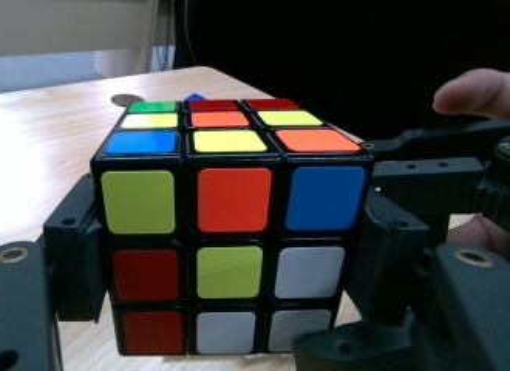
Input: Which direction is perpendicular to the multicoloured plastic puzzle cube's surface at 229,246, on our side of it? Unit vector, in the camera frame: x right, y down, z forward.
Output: (0.12, 0.38, -0.92)
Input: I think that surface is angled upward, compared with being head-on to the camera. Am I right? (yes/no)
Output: no
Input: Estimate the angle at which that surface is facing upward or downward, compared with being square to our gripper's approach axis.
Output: 5 degrees down
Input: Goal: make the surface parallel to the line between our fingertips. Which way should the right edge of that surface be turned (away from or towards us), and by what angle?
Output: turn it 5 degrees away from us
